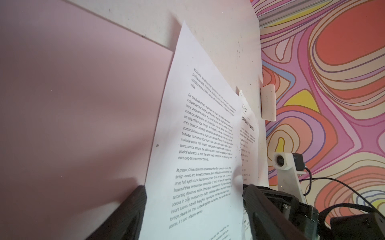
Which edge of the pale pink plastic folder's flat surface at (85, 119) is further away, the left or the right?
The right edge

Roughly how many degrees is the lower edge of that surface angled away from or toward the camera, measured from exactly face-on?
1° toward the camera

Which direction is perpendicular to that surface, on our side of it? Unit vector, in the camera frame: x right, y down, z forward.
x=0.80, y=-0.02, z=-0.60

